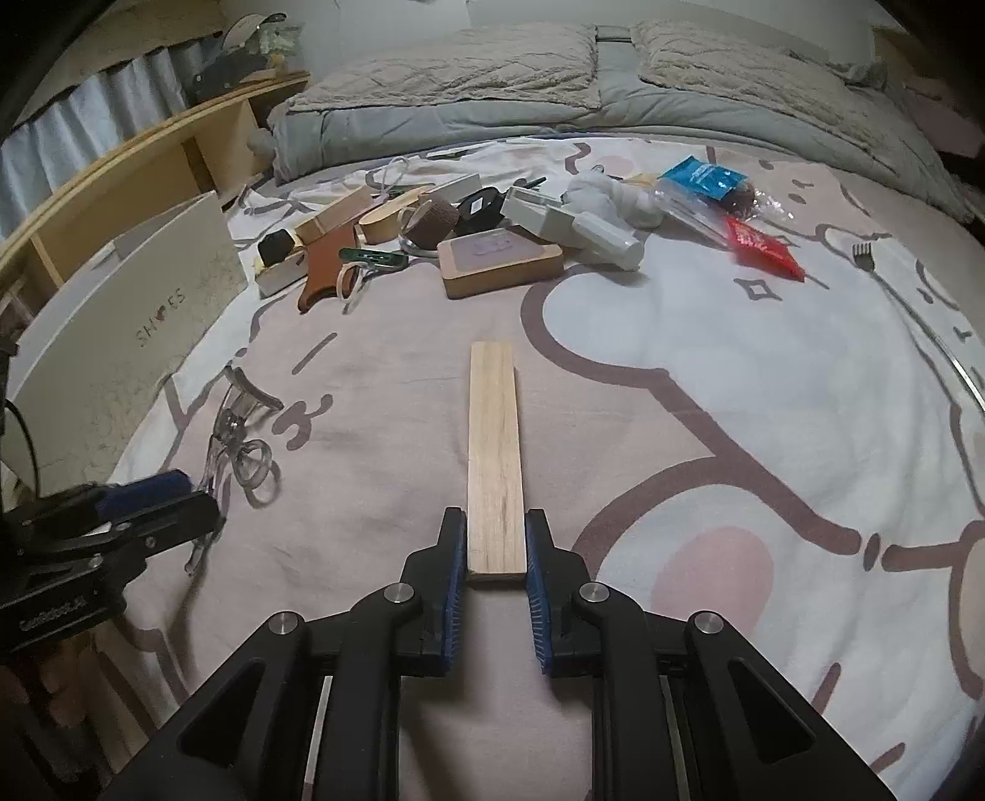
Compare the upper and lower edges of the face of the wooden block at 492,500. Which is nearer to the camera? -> The lower edge.
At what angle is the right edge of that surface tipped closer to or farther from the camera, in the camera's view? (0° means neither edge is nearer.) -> Closer to the camera by 4°.
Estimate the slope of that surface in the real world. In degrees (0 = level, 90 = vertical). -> 4°.
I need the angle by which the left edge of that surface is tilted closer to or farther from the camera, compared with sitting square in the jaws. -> Farther from the camera by 4°.
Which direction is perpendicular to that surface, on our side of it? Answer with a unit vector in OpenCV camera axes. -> [-0.07, -0.67, -0.74]
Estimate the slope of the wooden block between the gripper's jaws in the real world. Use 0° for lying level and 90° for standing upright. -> 0°.
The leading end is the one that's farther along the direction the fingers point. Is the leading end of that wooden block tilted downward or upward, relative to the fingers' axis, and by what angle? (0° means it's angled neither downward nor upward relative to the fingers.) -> Upward by 38°.
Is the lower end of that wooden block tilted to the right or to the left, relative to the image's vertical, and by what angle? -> To the right by 1°.
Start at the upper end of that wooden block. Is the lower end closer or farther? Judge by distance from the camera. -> Closer.
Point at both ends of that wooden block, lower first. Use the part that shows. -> 496,578 and 491,341
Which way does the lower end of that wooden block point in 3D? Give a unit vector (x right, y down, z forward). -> [0.01, 0.75, -0.66]
